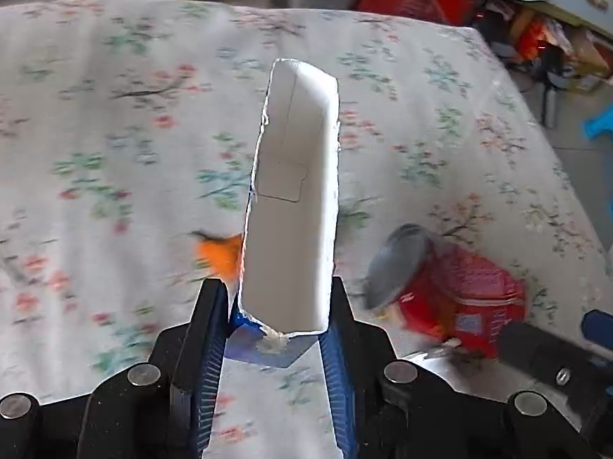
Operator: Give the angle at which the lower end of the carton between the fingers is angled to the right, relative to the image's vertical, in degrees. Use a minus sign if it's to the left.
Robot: -5
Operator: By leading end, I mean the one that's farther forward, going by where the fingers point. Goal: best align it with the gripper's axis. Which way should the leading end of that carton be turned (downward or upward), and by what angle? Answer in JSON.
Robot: {"turn": "down", "degrees": 38}
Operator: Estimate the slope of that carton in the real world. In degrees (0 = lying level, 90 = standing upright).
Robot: 4°.
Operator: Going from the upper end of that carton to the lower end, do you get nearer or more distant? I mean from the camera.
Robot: Nearer.
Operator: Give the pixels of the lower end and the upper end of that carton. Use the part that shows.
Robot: [276, 366] and [303, 60]
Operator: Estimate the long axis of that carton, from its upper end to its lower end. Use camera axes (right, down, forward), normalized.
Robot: (-0.06, 0.86, -0.51)
